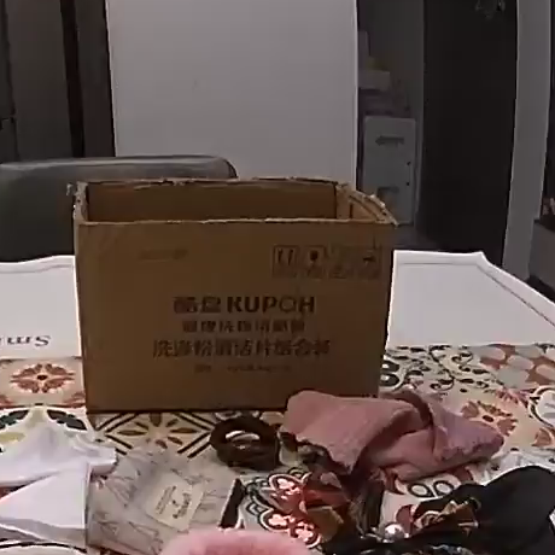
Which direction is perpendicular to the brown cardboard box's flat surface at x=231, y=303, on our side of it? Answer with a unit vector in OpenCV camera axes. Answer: [0.18, 0.35, -0.92]
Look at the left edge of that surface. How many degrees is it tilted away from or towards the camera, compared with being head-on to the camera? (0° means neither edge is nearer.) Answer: 8 deg towards
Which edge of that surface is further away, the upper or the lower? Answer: lower
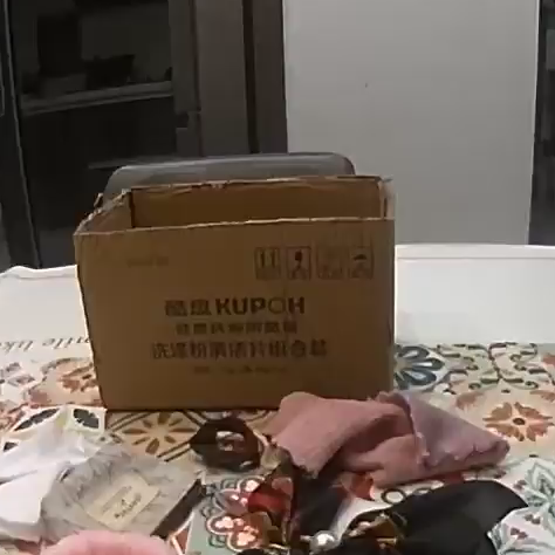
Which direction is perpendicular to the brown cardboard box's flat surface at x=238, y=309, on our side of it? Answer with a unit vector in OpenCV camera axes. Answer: [-0.12, 0.36, -0.92]
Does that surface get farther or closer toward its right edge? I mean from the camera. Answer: closer
